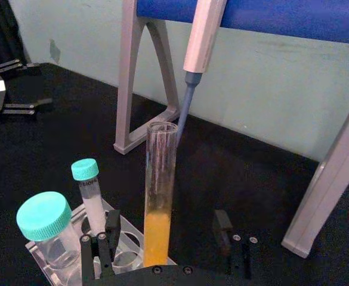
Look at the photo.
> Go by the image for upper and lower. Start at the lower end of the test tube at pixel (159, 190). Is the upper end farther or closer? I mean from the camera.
Closer.
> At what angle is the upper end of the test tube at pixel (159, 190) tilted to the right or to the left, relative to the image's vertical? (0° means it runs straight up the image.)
3 deg right.
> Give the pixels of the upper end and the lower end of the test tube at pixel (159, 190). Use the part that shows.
(162, 122) and (155, 267)
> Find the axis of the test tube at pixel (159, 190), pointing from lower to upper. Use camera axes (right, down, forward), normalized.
[0.06, -0.90, -0.43]
